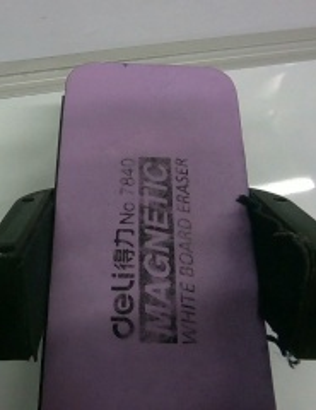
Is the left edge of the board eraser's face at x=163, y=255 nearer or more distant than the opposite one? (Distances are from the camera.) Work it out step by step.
Normal (right, down, forward): (0.17, -0.34, -0.92)
Result: nearer
